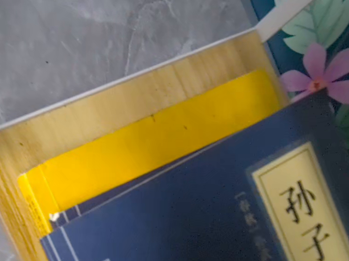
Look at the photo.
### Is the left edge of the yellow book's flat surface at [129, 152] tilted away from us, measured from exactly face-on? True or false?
false

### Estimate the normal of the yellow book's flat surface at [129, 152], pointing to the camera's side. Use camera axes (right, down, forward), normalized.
x=0.56, y=-0.33, z=-0.76

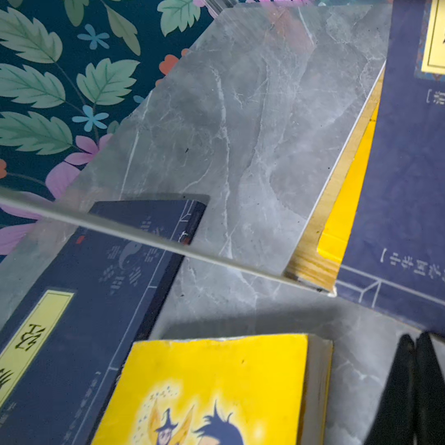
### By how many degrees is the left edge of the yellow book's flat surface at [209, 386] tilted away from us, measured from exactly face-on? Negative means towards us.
54

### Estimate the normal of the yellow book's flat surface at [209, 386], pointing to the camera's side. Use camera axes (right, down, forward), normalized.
x=-0.79, y=-0.30, z=-0.53

